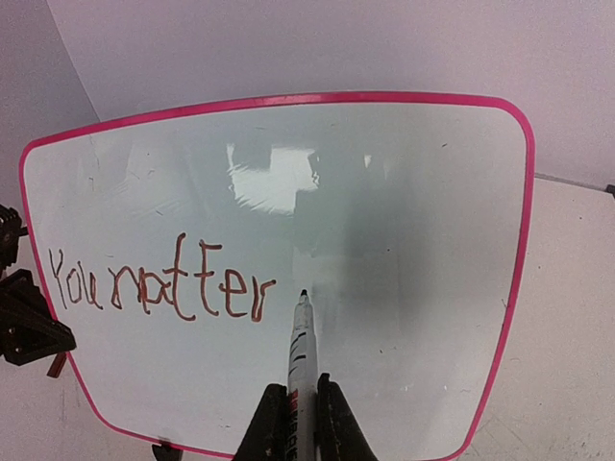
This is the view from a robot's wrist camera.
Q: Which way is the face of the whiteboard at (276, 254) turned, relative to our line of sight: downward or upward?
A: down
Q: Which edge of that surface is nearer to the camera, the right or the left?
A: right
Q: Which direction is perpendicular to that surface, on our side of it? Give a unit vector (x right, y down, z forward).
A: [-0.10, 0.27, -0.96]
